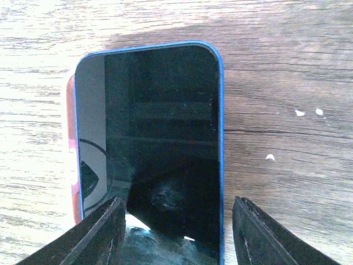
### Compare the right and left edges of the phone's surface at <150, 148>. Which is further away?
the left edge

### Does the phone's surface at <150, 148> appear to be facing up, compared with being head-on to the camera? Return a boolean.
false

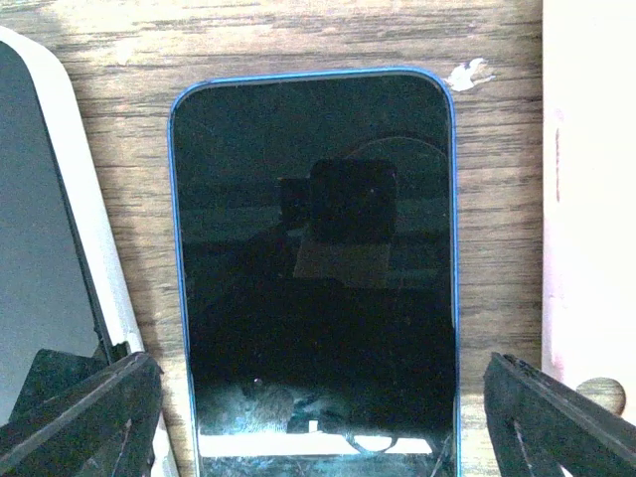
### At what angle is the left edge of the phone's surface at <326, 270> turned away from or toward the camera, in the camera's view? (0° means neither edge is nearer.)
away from the camera by 2 deg

